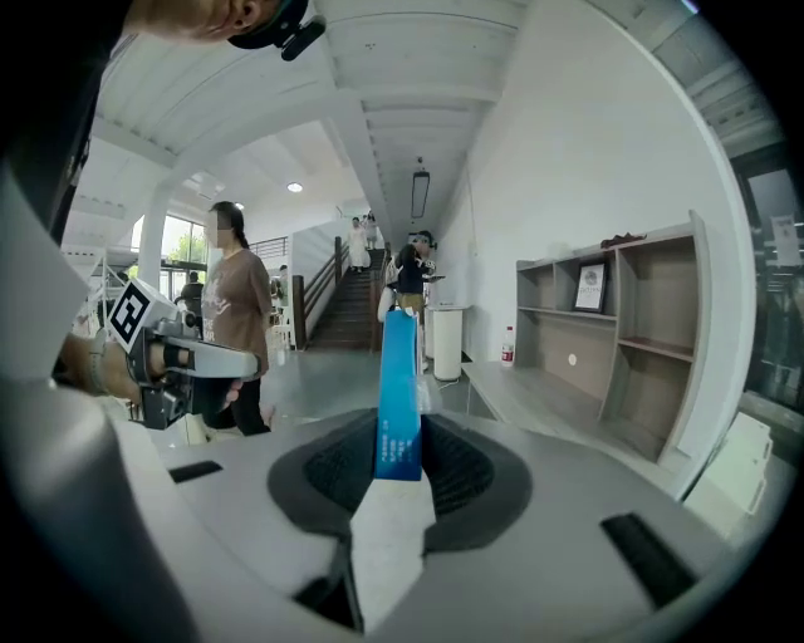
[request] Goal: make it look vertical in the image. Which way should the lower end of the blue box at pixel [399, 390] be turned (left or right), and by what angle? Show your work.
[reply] Ends: lower [397, 481]; upper [401, 308]
Result: Turn it 1 deg right
